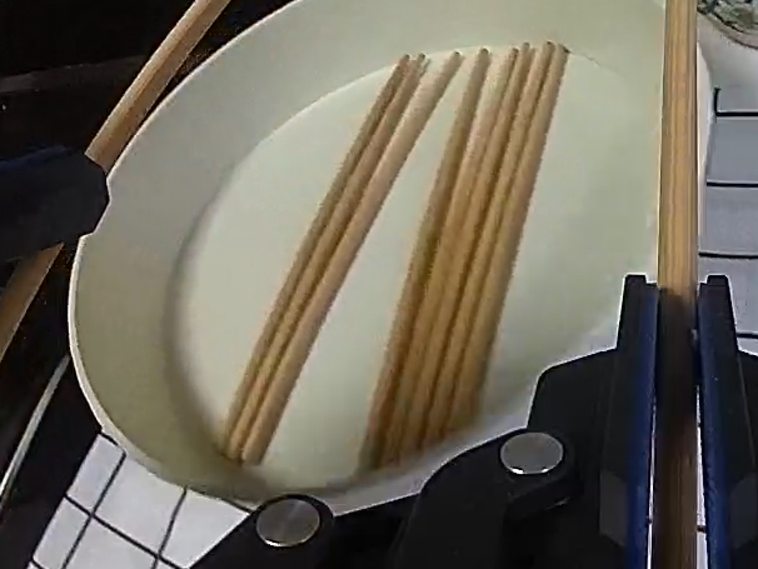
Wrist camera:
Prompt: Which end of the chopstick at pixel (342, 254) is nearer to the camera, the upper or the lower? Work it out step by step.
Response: Ends: upper (454, 51); lower (245, 462)
Axis, lower to upper (right, down, forward): x=0.40, y=-0.82, z=0.42
Result: the lower end

